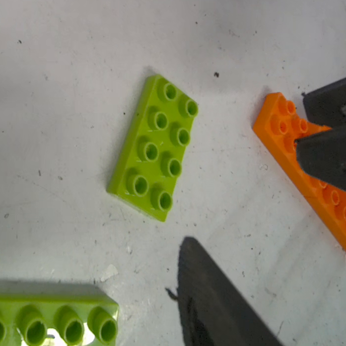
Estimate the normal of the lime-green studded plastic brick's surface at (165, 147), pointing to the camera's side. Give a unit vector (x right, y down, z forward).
[0.67, 0.04, -0.74]
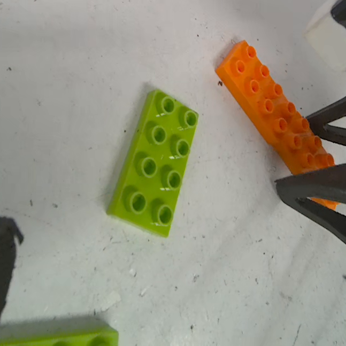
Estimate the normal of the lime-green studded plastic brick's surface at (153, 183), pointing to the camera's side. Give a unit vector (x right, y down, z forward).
[0.54, -0.07, -0.84]
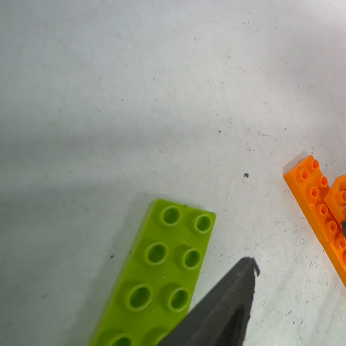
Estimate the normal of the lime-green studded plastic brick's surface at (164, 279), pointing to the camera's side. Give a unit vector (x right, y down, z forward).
[0.26, -0.26, -0.93]
